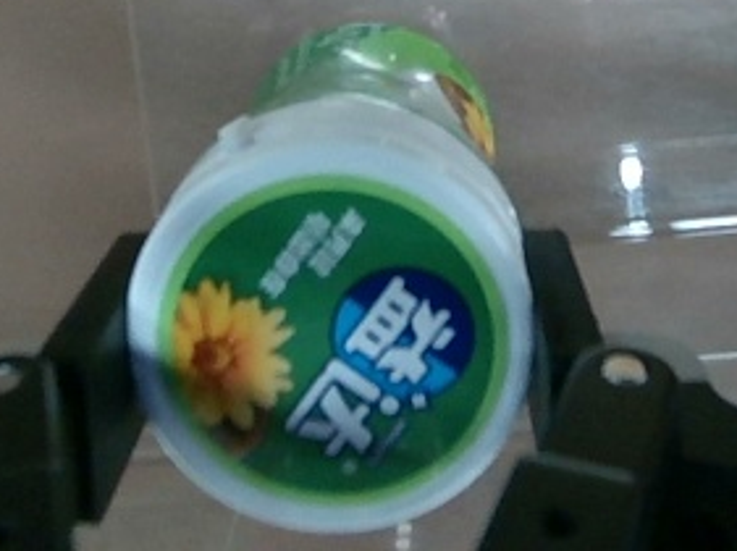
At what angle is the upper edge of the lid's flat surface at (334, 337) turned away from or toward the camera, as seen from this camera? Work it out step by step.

Normal (right, down, forward): [-0.06, 0.38, -0.92]
Result: toward the camera by 25°

